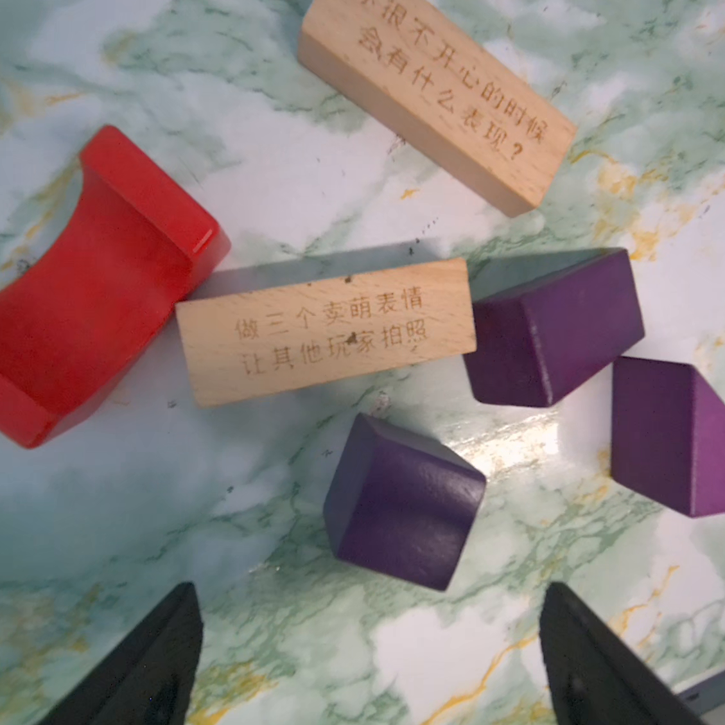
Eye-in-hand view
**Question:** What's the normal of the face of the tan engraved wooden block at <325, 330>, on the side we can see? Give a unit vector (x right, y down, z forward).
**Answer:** x=0.22, y=0.10, z=-0.97

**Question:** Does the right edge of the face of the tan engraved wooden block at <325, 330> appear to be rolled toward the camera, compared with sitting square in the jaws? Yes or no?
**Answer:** No

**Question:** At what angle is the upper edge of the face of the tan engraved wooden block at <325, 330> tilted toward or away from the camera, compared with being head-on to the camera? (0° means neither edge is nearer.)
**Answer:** Toward by 2 deg

